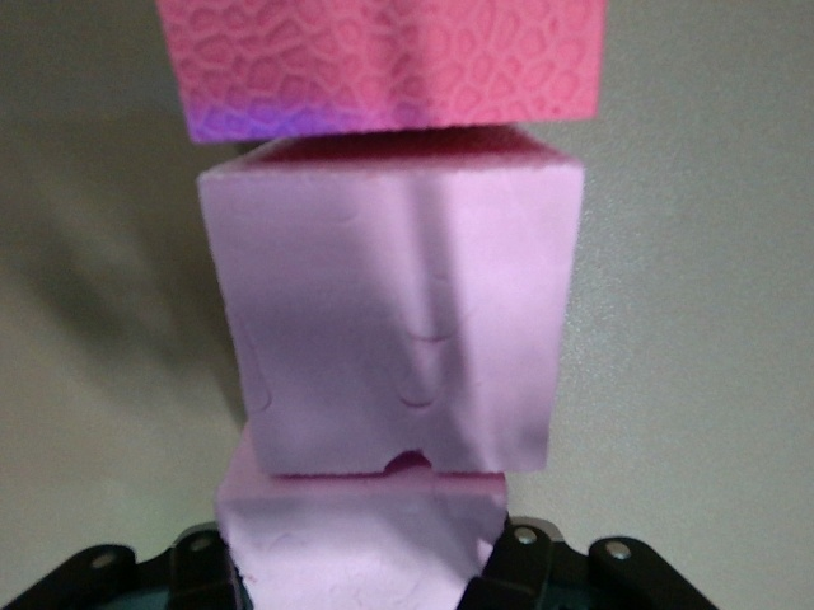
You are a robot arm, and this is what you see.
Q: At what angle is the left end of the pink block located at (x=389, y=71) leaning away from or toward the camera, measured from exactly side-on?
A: away by 3°
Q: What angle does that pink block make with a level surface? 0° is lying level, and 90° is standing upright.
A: 0°
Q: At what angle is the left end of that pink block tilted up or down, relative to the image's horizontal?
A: down by 2°
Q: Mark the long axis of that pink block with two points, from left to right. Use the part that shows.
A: (x=173, y=78) and (x=601, y=66)
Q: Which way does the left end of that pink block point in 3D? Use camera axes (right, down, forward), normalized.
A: x=-1.00, y=0.02, z=0.02
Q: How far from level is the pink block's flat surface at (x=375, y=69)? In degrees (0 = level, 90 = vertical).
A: 0°
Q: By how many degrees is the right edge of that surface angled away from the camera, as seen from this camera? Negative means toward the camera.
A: -4
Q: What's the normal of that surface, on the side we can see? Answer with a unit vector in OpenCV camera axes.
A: x=-0.01, y=0.44, z=-0.90
